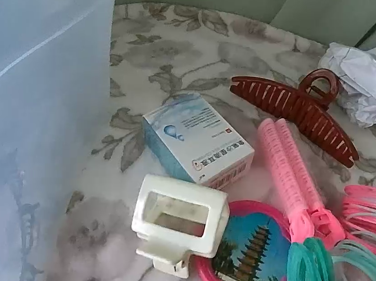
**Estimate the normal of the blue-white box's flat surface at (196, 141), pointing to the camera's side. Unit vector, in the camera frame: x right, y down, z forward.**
(0.04, -0.64, -0.76)

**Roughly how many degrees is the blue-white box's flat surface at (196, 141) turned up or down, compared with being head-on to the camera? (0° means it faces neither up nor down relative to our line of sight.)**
40° up.

